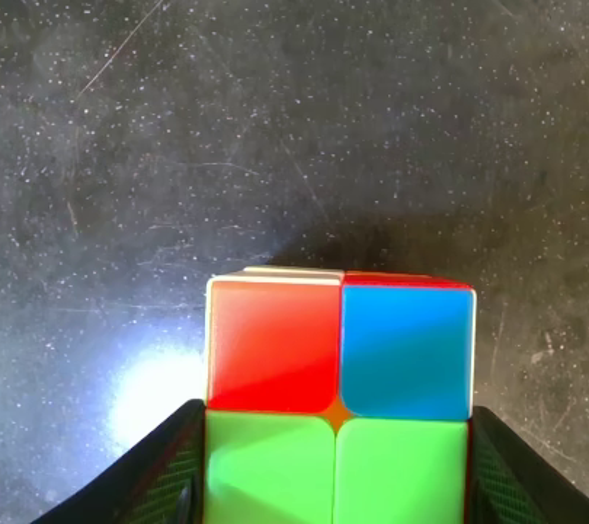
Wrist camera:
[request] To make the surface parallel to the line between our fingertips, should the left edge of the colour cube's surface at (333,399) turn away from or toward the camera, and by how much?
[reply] turn it toward the camera by 1 degree
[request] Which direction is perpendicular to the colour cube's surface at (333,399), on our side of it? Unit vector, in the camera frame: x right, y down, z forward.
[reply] x=-0.10, y=-0.06, z=-0.99
